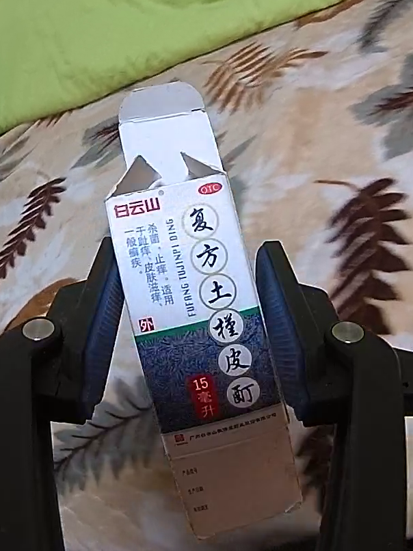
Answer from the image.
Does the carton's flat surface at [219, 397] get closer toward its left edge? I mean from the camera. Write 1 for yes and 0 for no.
1

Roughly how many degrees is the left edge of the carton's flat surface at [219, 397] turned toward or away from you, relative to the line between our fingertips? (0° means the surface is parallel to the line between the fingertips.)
toward by 6 degrees

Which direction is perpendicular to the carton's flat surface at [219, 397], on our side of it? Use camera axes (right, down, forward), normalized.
[0.15, 0.05, -0.99]

